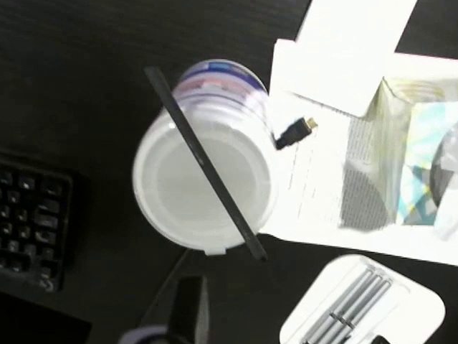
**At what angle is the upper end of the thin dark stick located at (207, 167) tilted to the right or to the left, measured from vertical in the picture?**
Left by 31°

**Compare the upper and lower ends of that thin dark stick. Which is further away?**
Lower

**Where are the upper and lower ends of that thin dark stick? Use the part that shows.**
(148, 66) and (263, 261)

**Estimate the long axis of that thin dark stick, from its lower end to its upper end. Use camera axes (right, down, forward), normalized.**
(-0.48, -0.83, -0.30)

